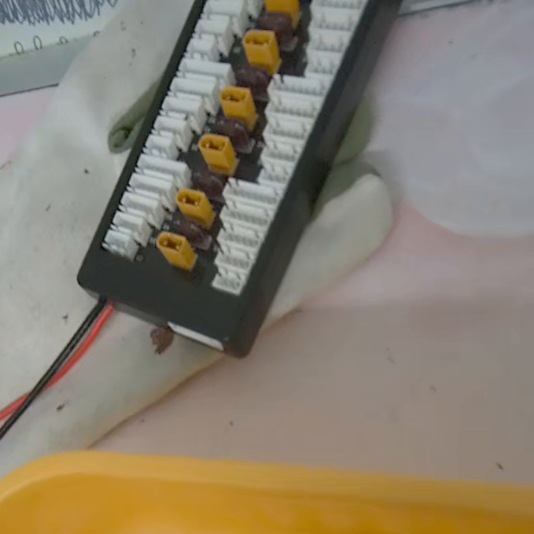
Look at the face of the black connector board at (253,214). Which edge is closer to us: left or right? Right.
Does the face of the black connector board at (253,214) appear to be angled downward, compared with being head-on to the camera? No.
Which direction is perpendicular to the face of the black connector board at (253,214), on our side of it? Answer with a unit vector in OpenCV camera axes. [-0.22, -0.45, -0.87]
